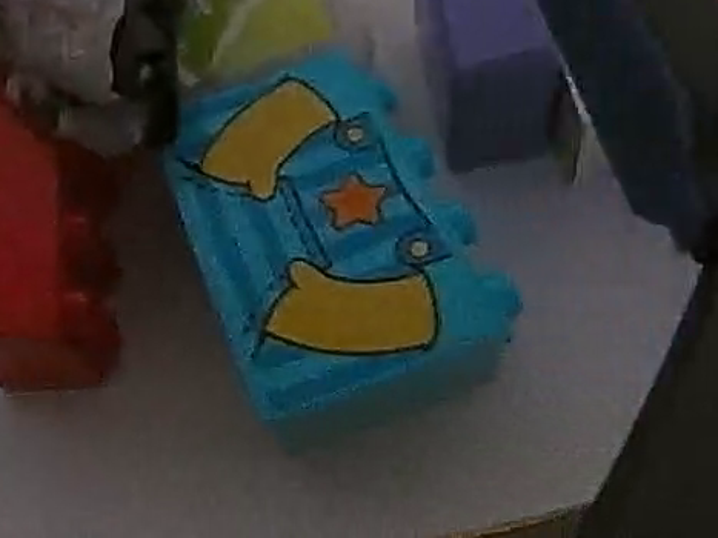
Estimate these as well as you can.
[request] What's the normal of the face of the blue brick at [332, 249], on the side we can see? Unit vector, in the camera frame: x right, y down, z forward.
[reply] [-0.04, -0.40, -0.91]
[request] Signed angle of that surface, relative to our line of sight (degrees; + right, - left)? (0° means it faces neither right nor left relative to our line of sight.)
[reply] -4
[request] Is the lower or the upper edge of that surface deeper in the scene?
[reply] Upper.
